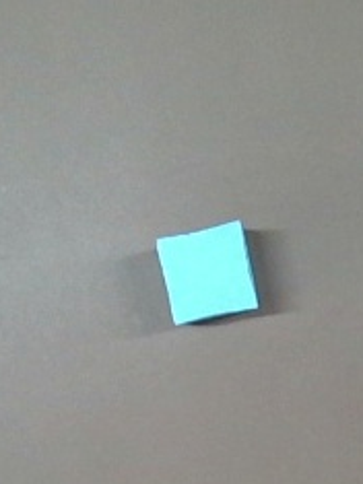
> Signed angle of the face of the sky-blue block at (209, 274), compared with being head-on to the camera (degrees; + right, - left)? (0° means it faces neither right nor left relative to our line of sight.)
-1
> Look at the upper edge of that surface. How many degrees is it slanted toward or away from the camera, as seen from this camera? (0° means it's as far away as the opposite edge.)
3 deg toward
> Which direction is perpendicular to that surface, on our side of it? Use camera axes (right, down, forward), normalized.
x=-0.04, y=0.01, z=-1.00
